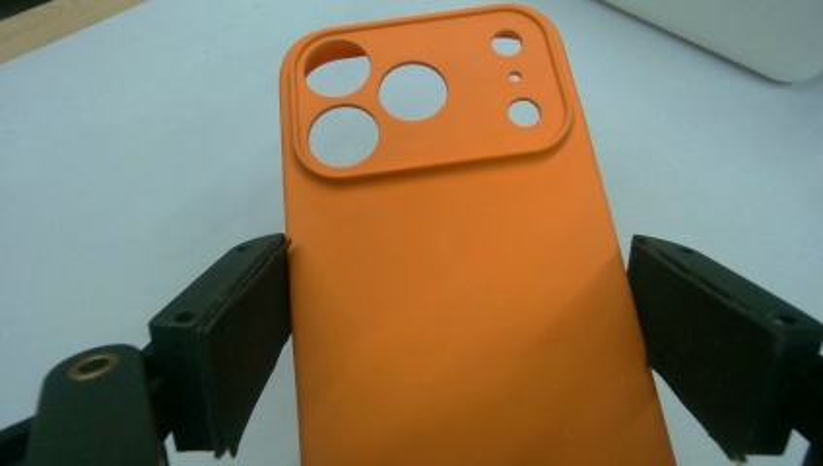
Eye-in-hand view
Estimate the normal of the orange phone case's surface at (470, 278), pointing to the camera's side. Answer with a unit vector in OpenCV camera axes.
x=-0.03, y=-0.25, z=-0.97
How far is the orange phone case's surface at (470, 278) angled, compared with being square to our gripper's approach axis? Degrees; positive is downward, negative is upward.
-32
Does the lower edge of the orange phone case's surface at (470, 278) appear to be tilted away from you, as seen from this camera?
No.
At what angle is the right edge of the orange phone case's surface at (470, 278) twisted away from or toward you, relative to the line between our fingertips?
Toward by 1°.
